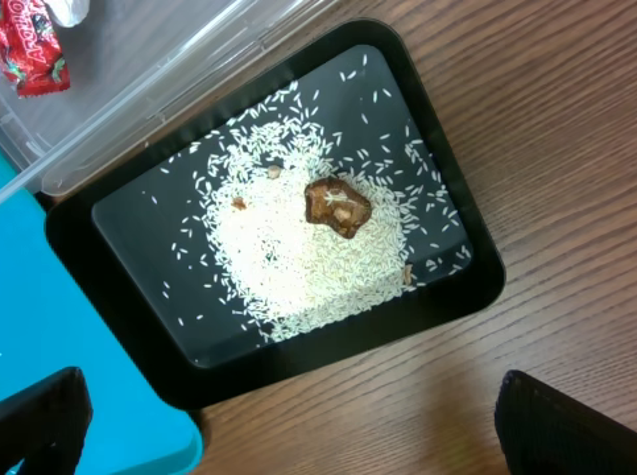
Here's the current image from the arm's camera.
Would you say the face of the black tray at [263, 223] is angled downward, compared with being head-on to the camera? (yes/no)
Yes.
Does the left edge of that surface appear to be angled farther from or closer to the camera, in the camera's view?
Farther from the camera.
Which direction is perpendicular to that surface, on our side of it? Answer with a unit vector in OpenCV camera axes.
x=-0.12, y=0.35, z=-0.93
